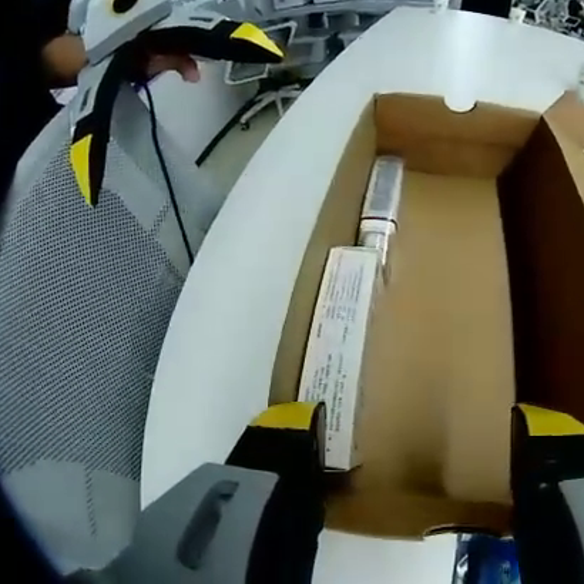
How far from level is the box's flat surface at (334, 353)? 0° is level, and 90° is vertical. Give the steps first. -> Normal (right, down, forward): (-0.20, -0.54, -0.81)
Up: (-0.29, -0.47, -0.83)
Result: 7 degrees
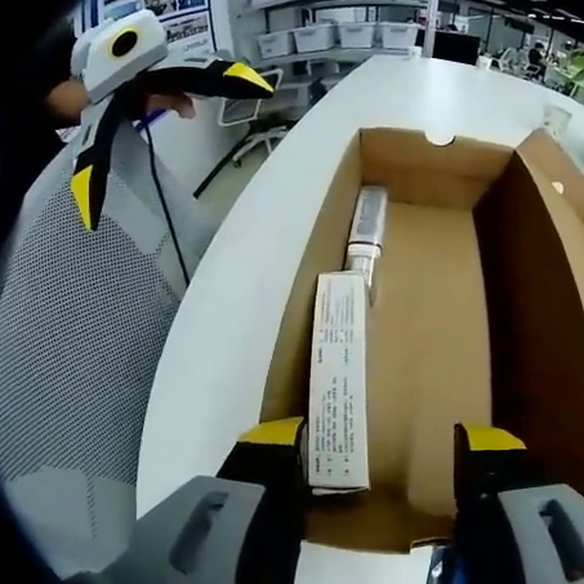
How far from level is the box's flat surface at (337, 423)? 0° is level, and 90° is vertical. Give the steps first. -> Normal (right, down, forward): (-0.23, -0.62, -0.75)
Up: (-0.24, -0.54, -0.81)
Result: 6 degrees
